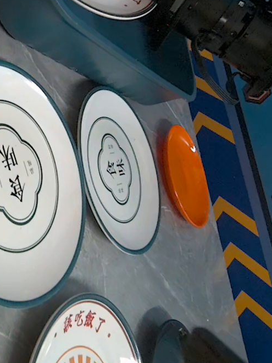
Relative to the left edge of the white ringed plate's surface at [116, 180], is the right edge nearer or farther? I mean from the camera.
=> Farther.
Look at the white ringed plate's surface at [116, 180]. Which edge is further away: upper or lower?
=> Upper.
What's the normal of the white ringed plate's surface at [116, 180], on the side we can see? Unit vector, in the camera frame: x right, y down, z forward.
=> [0.87, -0.20, -0.44]
